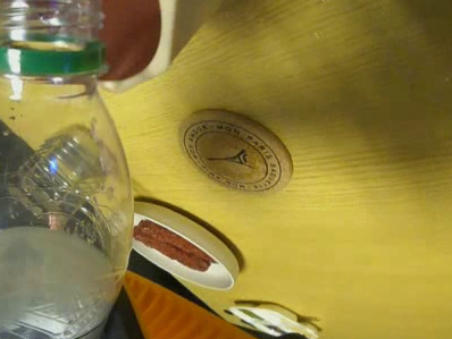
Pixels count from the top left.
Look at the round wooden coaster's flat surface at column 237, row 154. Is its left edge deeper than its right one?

yes

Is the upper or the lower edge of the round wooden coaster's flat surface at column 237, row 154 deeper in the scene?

lower

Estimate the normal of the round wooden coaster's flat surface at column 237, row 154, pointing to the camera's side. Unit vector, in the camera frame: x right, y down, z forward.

[-0.43, 0.72, -0.54]

